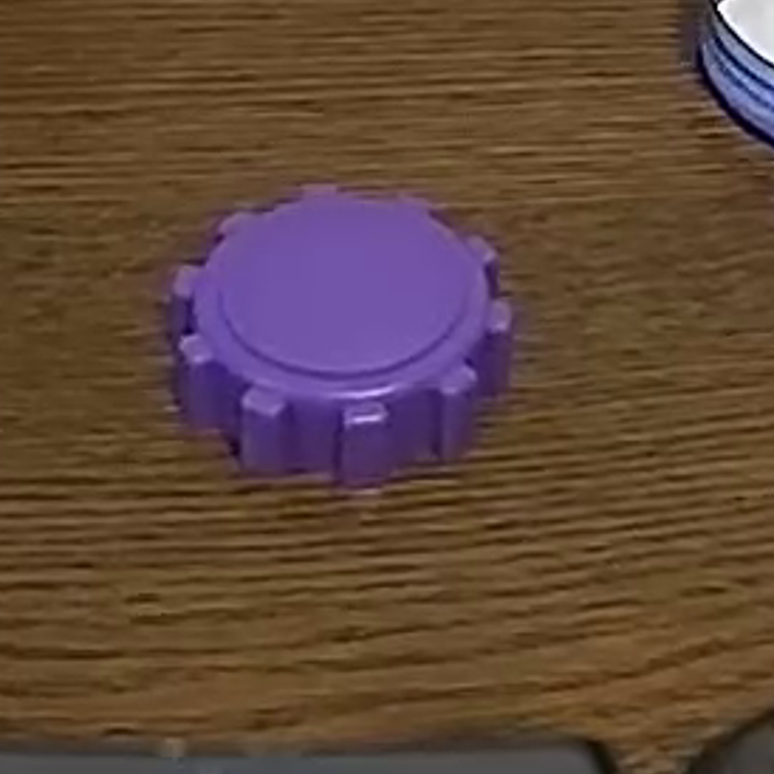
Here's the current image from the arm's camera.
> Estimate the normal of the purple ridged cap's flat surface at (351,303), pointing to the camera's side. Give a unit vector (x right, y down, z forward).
x=0.00, y=-0.67, z=-0.74
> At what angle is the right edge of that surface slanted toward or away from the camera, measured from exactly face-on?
toward by 1°
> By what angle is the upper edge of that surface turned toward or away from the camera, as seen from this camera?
away by 44°
